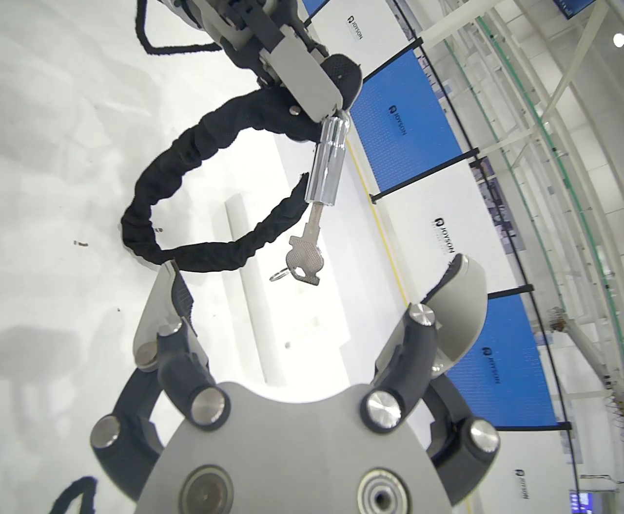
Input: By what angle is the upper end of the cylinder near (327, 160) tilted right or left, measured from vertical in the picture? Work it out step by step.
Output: Ends: upper (339, 110); lower (317, 204)
Result: Right by 13 degrees.
